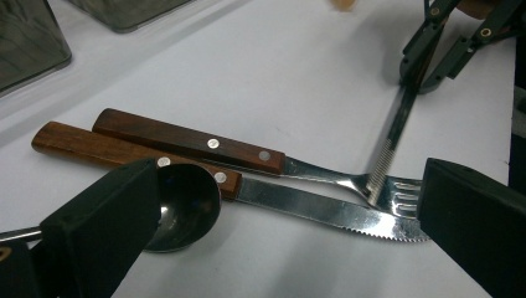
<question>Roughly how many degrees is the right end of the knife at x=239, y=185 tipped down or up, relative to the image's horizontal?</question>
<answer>17° down</answer>
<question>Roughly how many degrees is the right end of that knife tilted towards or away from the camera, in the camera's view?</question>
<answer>2° away from the camera</answer>
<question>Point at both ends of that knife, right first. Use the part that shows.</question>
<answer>x=428, y=240 and x=39, y=125</answer>
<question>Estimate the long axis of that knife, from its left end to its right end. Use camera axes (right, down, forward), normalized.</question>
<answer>[0.95, 0.29, 0.07]</answer>
